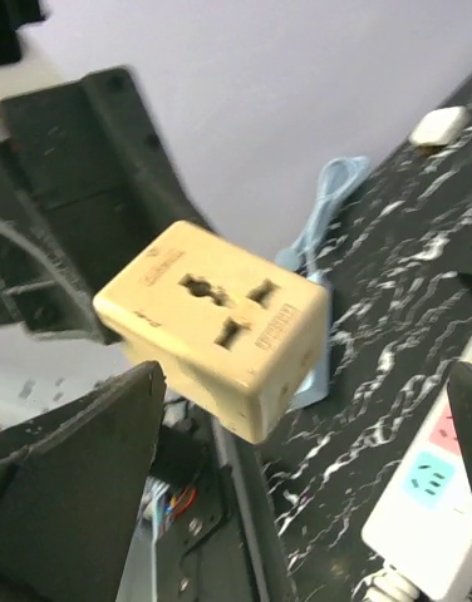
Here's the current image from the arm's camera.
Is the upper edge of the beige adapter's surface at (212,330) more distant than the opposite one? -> Yes.
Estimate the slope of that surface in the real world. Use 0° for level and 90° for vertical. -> 42°.
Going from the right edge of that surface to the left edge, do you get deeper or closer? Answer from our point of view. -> Deeper.
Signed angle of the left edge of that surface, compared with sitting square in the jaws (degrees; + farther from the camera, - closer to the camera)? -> -1
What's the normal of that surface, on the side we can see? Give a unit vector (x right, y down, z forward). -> [-0.10, -0.59, -0.80]
